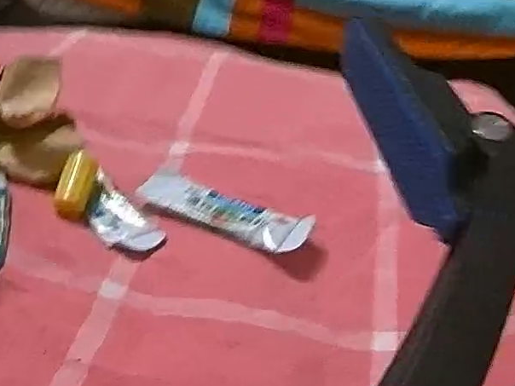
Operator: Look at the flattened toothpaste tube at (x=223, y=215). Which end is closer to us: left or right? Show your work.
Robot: Ends: right (x=306, y=247); left (x=141, y=178)
Axis, left to right (right, down, forward): x=0.87, y=0.36, z=-0.35
Result: right
